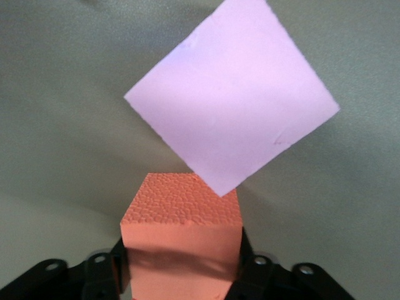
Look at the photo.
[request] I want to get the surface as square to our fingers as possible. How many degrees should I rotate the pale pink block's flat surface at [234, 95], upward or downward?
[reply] turn it upward by 15 degrees
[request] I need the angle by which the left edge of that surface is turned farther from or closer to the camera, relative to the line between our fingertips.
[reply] farther from the camera by 2 degrees
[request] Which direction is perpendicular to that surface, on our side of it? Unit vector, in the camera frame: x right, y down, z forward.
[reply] [-0.03, 0.33, -0.94]
